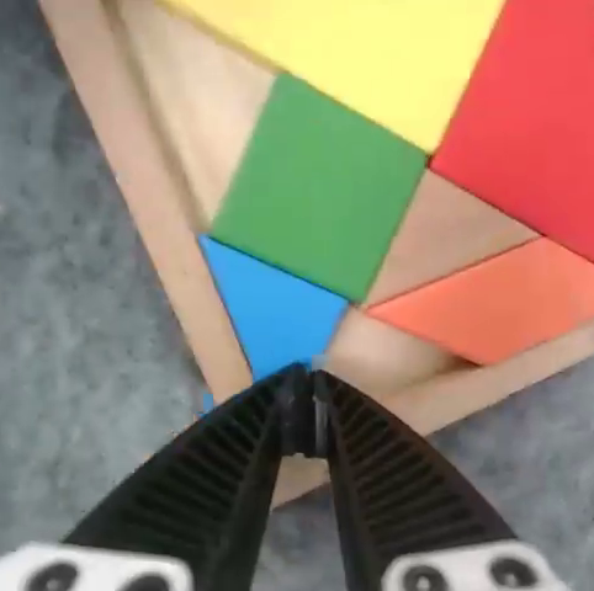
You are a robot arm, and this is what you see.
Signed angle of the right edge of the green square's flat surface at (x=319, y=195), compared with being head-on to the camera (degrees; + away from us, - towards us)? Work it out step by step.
Normal (right, down, forward): [0.18, 0.16, -0.97]
Result: 13

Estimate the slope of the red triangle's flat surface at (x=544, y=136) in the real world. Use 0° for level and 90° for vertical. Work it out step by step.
Normal (right, down, forward): [0.21, 0.16, -0.96]
Up: [0.21, 0.16, -0.96]
Result: 0°

